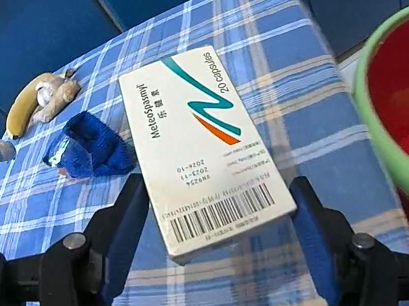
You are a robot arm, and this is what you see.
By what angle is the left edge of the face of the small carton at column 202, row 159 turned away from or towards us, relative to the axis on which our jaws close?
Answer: 3° away
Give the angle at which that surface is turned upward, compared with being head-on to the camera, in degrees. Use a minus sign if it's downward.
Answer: 24
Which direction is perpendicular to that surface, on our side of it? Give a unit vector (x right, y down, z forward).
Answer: [-0.10, -0.43, -0.90]
